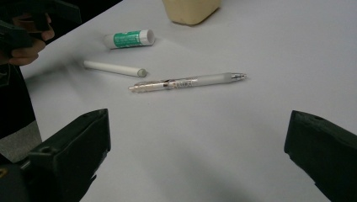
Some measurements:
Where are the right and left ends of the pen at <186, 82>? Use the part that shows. <246, 75> and <129, 89>
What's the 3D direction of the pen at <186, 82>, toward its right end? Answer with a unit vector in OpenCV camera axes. (0.94, -0.08, -0.33)
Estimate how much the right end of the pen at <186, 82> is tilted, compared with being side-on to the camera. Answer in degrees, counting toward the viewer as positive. 18
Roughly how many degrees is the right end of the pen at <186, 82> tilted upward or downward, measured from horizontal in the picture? 7 degrees upward
